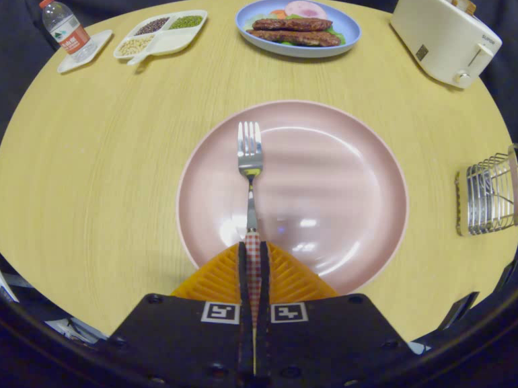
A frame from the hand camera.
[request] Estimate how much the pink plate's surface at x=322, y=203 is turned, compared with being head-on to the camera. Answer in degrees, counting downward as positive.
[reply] -11
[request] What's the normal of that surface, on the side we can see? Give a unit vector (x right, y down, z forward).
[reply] (-0.01, -0.23, -0.97)
